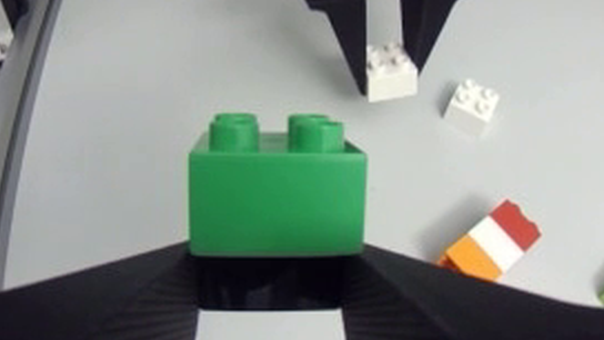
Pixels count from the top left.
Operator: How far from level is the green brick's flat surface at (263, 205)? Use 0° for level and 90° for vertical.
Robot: 40 deg
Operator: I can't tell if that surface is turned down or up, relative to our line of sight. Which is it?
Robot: down
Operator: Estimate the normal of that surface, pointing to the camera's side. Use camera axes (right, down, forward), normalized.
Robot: [0.12, 0.10, -0.99]
